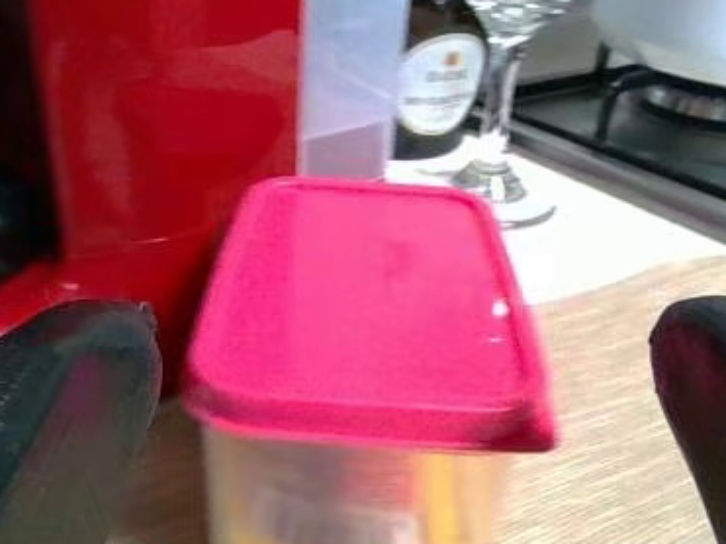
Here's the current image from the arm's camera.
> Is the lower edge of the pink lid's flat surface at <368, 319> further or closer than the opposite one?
Closer
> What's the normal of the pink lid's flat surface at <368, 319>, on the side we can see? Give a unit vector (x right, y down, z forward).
[0.06, -0.86, -0.51]
